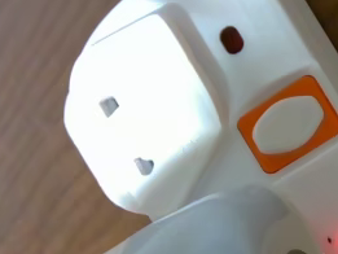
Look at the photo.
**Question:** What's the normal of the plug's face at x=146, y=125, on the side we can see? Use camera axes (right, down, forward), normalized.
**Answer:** [-0.71, 0.09, -0.70]

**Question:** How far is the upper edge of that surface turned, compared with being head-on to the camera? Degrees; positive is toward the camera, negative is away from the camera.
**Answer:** 7

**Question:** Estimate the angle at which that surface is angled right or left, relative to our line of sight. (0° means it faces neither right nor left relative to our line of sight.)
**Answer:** left by 48°

